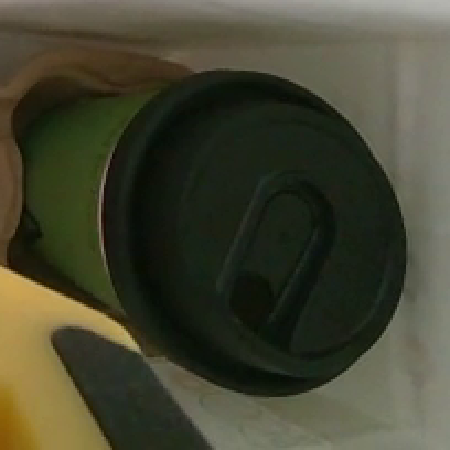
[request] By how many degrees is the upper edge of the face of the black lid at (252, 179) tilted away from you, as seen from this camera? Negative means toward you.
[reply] -6
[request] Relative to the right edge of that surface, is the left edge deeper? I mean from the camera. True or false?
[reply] False
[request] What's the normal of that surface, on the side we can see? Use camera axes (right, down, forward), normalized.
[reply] (0.43, 0.14, -0.89)
